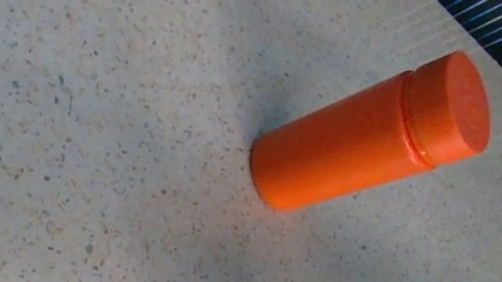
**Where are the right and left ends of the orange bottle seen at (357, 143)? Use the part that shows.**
(487, 98) and (253, 180)

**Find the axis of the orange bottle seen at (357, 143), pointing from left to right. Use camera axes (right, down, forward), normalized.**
x=0.78, y=-0.30, z=-0.55

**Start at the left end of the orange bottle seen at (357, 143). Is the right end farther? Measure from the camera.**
no

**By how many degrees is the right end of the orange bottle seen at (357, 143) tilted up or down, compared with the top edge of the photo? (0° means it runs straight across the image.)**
up by 19°

